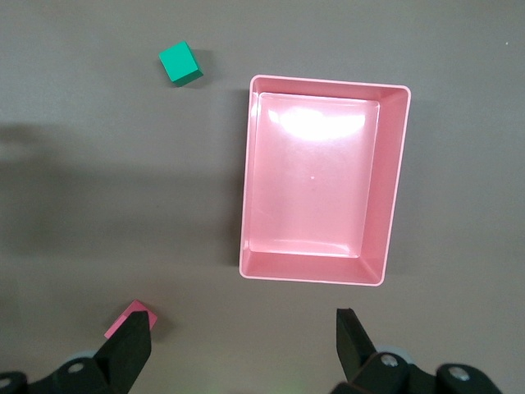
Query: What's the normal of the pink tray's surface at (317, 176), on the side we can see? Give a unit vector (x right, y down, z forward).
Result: (-0.02, 0.19, -0.98)
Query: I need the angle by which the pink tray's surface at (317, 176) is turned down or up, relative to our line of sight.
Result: down by 7°
